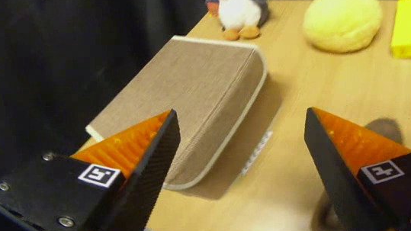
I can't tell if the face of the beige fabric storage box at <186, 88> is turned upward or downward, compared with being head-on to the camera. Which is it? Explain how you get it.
Normal (right, down, forward): x=-0.43, y=-0.47, z=-0.77
Result: upward
